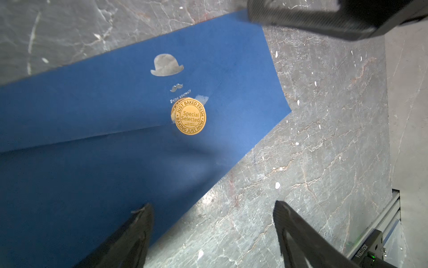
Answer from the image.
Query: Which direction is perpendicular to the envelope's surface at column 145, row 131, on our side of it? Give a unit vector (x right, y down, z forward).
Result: [0.51, 0.02, -0.86]
